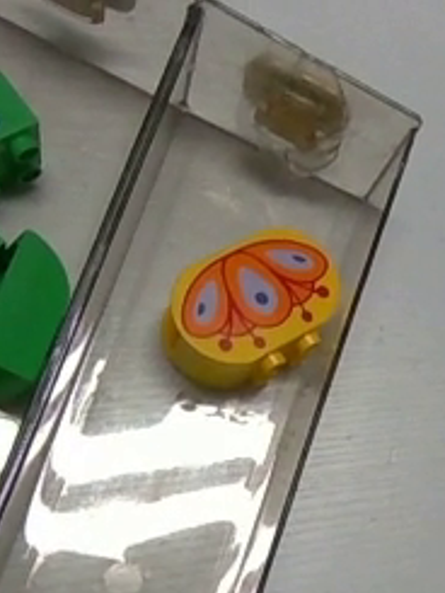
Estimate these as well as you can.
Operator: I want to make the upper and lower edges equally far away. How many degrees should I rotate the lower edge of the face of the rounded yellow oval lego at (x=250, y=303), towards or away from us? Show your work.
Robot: Normal (right, down, forward): (0.16, -0.33, -0.93)
Result: Turn it away from us by 19 degrees
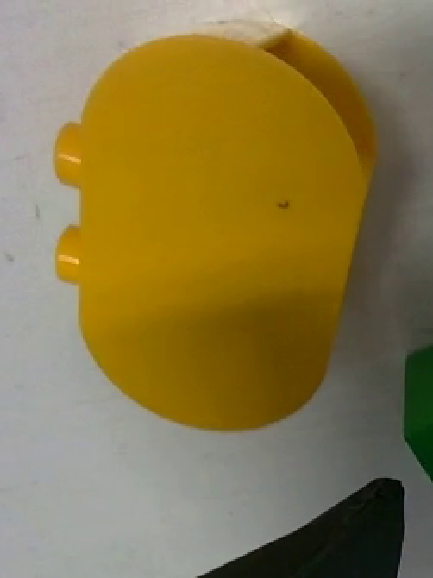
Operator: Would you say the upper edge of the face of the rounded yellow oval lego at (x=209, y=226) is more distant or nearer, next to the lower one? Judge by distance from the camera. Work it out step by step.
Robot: Normal (right, down, forward): (-0.26, 0.39, -0.88)
Result: Nearer
